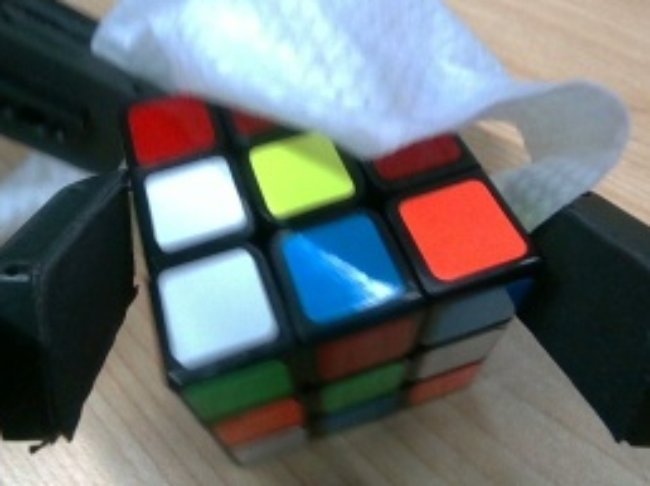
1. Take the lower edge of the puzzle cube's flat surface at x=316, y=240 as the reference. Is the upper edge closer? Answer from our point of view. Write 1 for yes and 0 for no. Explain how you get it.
Normal (right, down, forward): x=0.07, y=-0.48, z=-0.87
Result: 0
